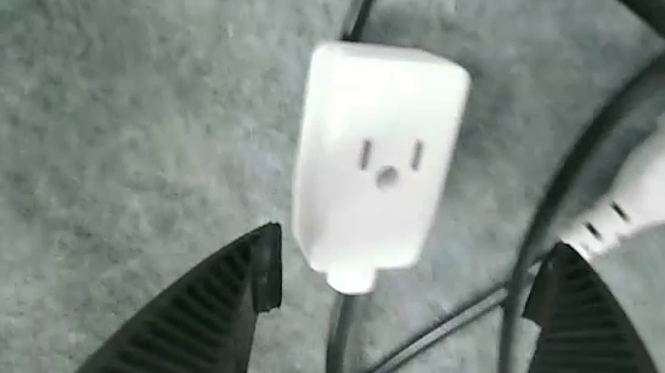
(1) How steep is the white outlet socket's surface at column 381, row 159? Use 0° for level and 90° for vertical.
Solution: 11°.
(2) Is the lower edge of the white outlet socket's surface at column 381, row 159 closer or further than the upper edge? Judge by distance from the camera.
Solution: Further.
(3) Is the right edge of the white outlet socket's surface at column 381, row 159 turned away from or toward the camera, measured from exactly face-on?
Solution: Away from the camera.
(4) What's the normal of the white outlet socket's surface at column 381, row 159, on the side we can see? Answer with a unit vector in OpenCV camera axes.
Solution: (0.15, 0.42, -0.89)
